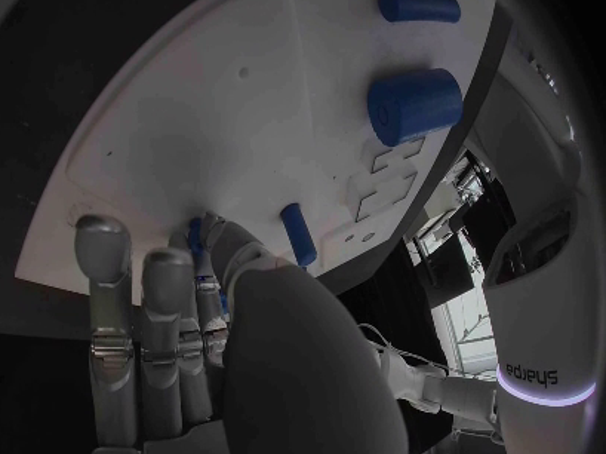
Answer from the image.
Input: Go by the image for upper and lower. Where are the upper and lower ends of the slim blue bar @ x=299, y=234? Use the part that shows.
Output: x=287, y=206 and x=310, y=263
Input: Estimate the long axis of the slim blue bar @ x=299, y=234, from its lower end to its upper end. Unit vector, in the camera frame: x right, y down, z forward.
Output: (-0.42, -0.83, 0.36)
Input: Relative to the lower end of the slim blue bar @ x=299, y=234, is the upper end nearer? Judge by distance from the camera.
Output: No
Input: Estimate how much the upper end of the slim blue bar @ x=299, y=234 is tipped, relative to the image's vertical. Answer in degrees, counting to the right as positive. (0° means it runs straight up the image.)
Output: -22
